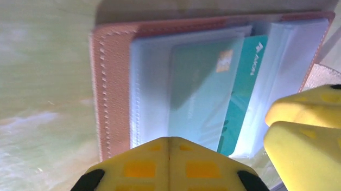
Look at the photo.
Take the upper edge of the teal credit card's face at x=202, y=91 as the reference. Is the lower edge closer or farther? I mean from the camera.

Farther

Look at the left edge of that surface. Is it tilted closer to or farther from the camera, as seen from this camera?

Closer to the camera

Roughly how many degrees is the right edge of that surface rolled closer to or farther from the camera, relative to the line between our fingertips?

Farther from the camera by 28 degrees

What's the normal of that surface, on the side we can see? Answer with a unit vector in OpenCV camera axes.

[0.46, 0.51, -0.73]

